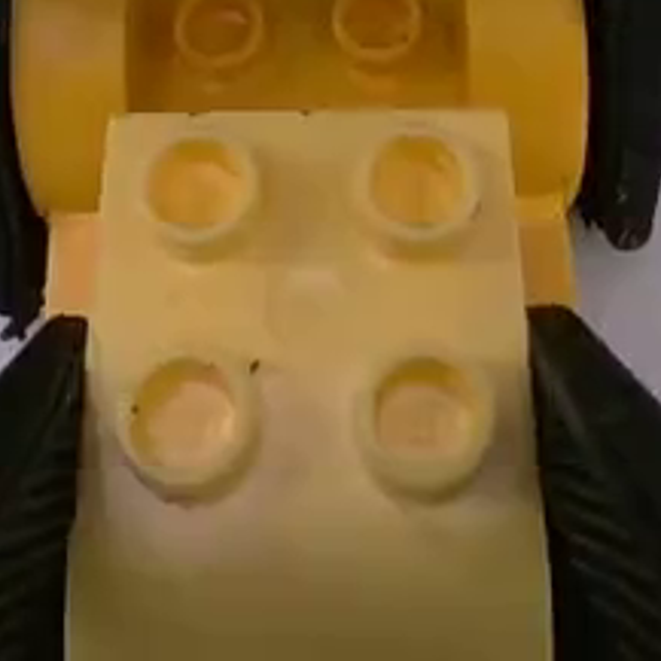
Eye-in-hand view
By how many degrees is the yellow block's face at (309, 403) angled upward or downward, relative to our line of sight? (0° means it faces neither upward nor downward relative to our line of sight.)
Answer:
Up by 11°
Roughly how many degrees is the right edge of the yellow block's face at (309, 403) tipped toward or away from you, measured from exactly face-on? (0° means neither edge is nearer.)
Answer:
Toward by 2°
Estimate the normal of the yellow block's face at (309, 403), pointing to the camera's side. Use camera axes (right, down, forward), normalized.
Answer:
[-0.01, -0.25, -0.97]
